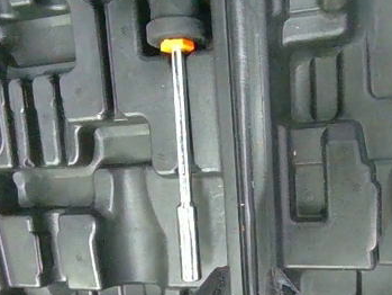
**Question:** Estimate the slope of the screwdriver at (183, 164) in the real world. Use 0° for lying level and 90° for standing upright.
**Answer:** 1 degree.

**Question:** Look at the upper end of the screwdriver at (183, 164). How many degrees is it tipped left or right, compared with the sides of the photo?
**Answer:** Left by 3 degrees.

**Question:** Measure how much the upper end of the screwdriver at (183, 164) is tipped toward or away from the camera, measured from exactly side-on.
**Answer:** Toward by 2 degrees.

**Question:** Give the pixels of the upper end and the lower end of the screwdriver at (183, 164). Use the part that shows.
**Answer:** (177, 38) and (190, 282)

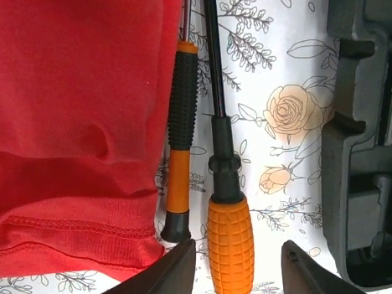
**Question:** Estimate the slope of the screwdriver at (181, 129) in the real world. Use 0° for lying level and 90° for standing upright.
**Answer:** 4 degrees.

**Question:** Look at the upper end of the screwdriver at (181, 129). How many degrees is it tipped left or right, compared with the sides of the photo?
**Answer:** Right by 3 degrees.

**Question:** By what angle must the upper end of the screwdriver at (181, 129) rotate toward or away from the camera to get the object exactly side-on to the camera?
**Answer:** Turn it away from the camera by 12 degrees.

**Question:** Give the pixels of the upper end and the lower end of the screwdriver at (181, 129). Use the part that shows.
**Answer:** (188, 0) and (176, 242)

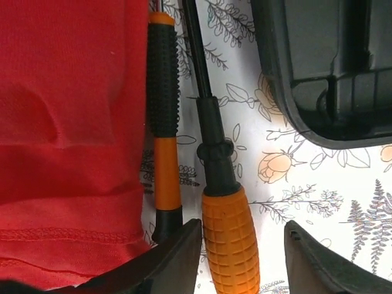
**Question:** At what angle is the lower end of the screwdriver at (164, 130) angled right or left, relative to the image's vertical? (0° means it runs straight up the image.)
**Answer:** Right by 2 degrees.

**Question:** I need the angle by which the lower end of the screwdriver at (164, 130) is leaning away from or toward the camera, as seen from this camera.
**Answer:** Away by 8 degrees.

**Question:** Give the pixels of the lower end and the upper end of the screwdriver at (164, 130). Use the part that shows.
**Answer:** (169, 242) and (160, 1)

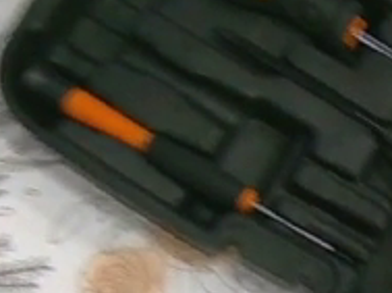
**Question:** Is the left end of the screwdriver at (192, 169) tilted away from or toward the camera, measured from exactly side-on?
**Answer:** Away.

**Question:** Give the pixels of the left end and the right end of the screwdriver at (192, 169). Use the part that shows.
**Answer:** (25, 72) and (336, 253)

